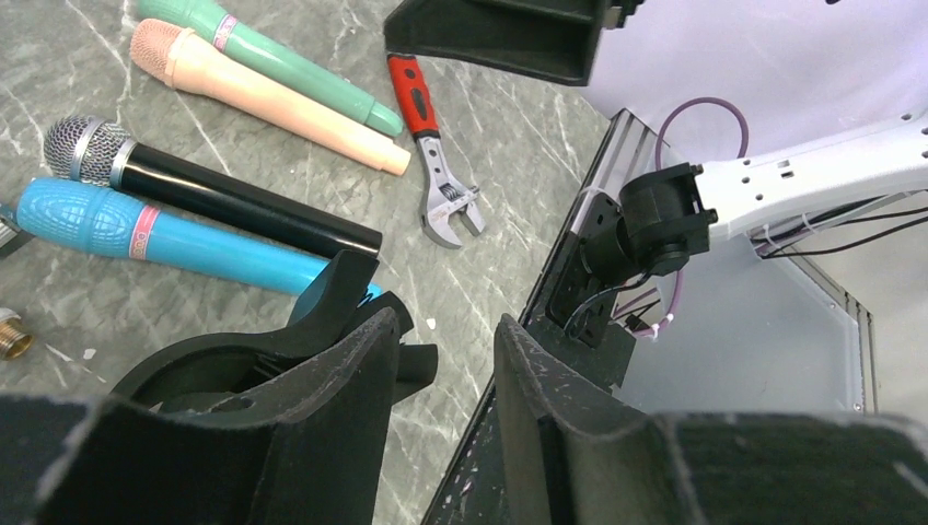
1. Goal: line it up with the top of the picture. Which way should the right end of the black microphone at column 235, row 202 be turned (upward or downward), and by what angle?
Turn it 19° up
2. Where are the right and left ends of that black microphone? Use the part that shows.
column 378, row 251 and column 45, row 136
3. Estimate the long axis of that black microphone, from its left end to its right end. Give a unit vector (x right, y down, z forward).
(0.86, 0.31, 0.41)
